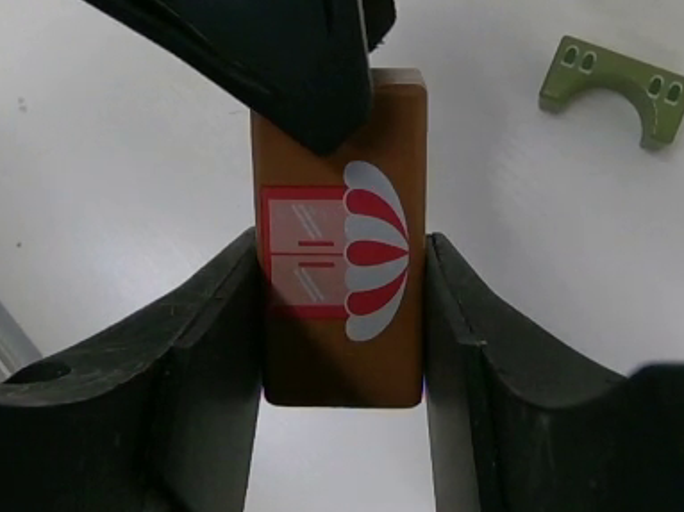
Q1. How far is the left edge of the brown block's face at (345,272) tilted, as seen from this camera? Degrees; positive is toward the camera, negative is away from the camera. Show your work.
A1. Normal (right, down, forward): (-0.06, 0.35, -0.93)
Result: -3

